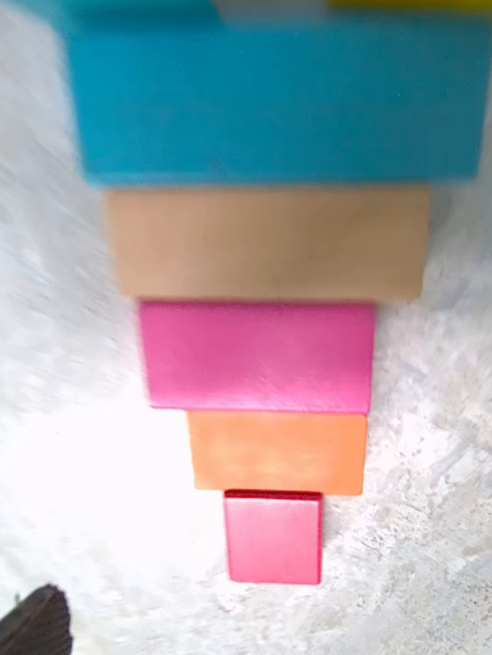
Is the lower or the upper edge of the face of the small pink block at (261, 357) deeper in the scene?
The lower edge.

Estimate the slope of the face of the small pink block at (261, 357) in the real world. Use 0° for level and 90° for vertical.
2°.

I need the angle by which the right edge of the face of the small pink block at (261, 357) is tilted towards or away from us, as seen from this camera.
Towards us by 4°.

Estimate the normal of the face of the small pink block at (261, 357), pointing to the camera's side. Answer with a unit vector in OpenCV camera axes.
[-0.09, 0.22, -0.97]

